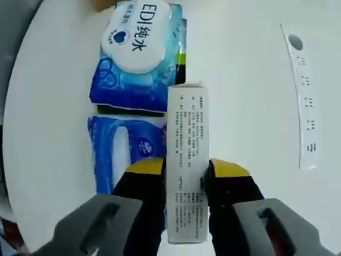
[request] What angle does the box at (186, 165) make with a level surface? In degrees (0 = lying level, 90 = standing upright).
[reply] 1°
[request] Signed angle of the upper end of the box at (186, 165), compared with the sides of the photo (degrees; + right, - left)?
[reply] 0
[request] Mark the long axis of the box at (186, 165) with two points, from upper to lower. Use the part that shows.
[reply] (186, 84) and (186, 243)
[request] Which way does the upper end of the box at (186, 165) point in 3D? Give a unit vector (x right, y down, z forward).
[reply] x=0.02, y=-1.00, z=0.05
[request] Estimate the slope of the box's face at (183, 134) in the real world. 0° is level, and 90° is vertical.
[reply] 5°
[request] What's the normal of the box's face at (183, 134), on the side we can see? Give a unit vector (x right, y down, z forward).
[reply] x=-0.05, y=-0.09, z=-0.99
